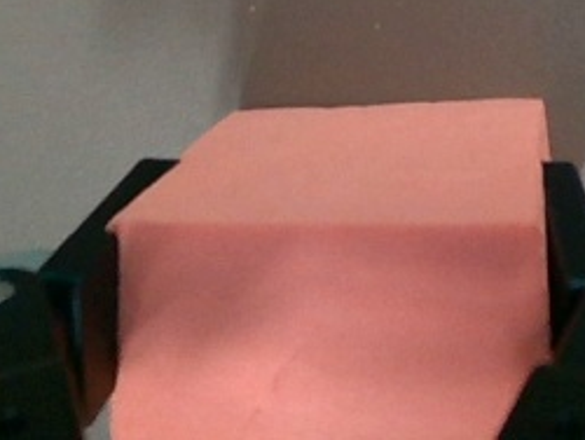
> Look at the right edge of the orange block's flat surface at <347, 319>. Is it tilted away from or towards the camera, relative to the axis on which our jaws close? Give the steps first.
Normal (right, down, forward): [-0.29, 0.19, -0.94]
Line between the fingertips: [0.99, 0.00, -0.13]
Result: towards
